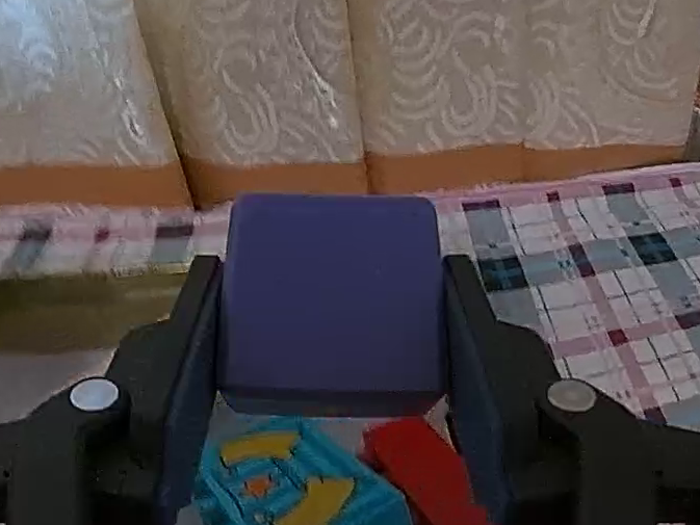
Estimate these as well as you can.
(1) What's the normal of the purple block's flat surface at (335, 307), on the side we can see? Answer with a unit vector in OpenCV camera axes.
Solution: [0.04, -0.37, -0.93]
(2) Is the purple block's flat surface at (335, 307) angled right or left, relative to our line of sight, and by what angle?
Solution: Right by 1 deg
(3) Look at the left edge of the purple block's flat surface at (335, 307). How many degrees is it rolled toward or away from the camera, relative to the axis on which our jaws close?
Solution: 0 deg
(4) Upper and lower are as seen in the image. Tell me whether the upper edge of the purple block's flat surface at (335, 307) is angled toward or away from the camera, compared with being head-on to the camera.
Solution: Away
